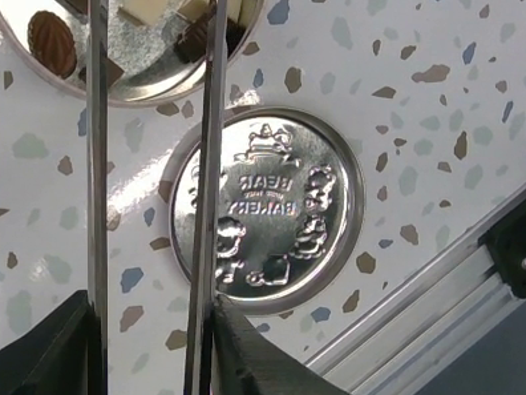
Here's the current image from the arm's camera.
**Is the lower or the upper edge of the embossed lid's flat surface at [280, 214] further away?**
The lower edge.

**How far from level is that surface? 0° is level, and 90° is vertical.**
1 deg.

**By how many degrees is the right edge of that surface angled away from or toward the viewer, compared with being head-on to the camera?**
Away from the viewer by 26 deg.

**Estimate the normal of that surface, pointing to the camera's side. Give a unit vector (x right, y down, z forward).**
(0.40, 0.19, -0.90)

